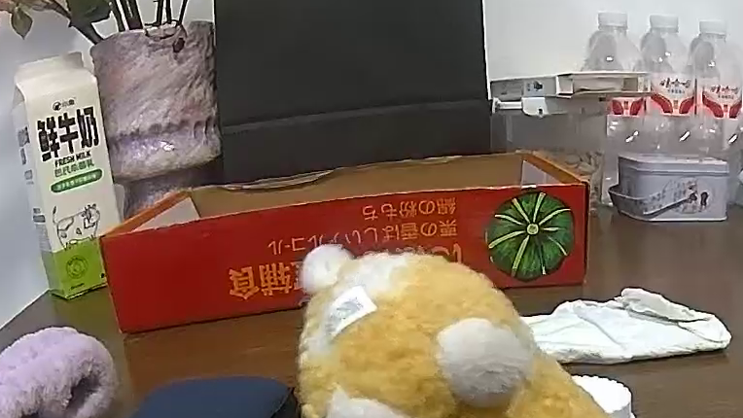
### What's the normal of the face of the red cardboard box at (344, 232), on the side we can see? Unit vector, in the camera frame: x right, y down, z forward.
x=-0.02, y=0.20, z=-0.98

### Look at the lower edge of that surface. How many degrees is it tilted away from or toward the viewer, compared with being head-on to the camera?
away from the viewer by 13 degrees

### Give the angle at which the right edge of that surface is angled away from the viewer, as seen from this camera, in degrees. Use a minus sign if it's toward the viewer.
-3

